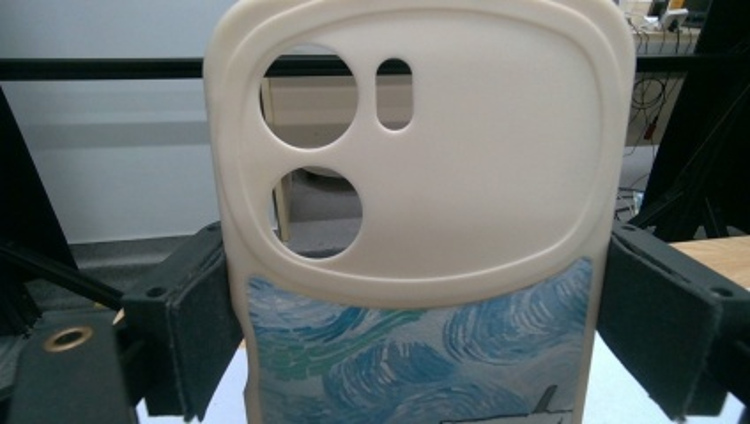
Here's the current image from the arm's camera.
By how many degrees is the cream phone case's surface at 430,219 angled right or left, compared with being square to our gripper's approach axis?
2° right
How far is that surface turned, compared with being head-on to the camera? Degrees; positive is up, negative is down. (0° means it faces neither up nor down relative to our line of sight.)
-14
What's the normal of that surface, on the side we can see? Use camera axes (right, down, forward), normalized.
x=0.04, y=0.22, z=-0.97
